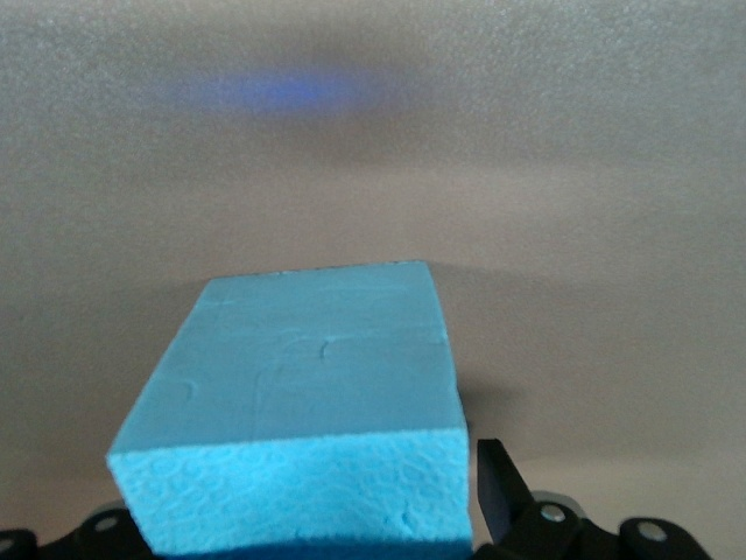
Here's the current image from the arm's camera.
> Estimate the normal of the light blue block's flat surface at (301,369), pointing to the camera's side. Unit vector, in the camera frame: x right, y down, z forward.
(-0.07, -0.88, -0.47)
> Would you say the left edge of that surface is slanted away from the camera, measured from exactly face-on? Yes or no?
yes
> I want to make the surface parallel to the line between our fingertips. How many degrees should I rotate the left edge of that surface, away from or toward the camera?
turn it 3 degrees toward the camera
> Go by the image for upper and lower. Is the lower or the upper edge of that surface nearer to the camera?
the lower edge
